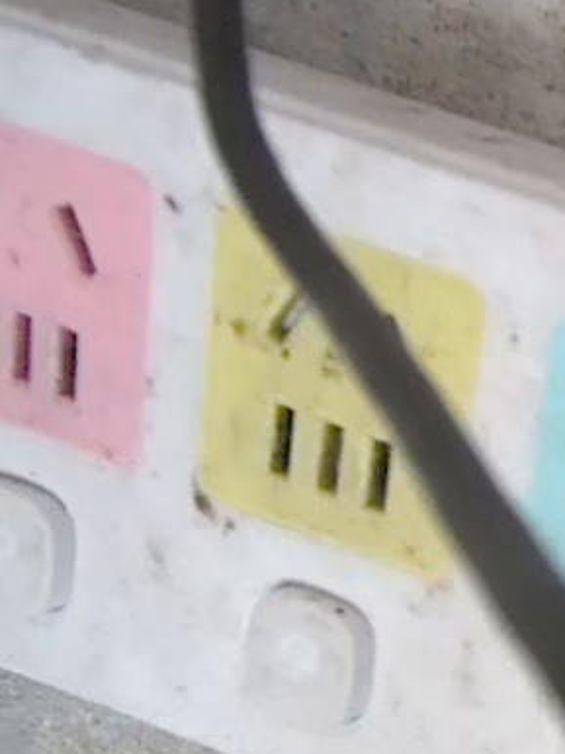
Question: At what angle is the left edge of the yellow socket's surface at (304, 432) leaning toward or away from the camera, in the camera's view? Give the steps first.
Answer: Normal (right, down, forward): [-0.64, 0.14, -0.76]
Result: away by 39 deg

